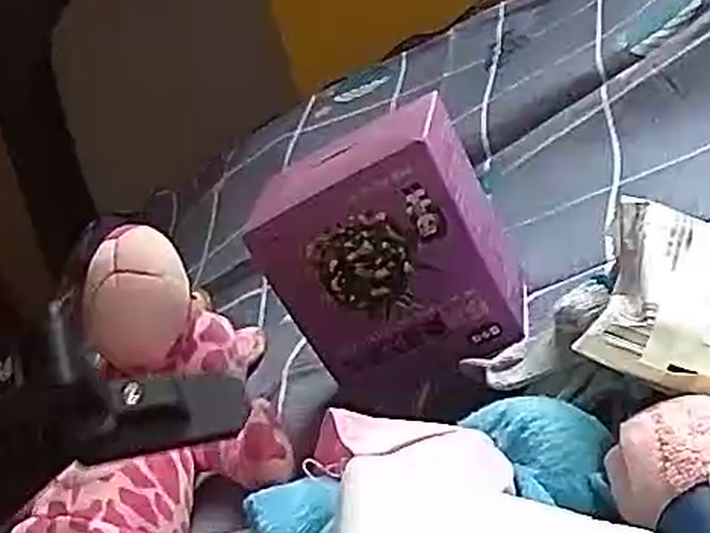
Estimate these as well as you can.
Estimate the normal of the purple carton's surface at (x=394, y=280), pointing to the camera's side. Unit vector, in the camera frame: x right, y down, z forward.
x=-0.14, y=0.51, z=-0.85
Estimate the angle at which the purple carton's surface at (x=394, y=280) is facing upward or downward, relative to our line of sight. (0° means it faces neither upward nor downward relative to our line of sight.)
32 degrees down
